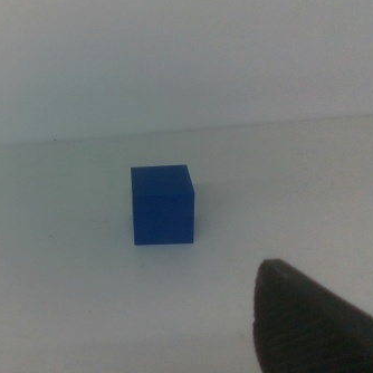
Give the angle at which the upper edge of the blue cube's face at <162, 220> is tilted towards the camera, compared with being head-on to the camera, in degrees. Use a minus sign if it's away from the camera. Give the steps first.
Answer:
Normal (right, down, forward): (0.12, 0.61, -0.79)
Result: 41
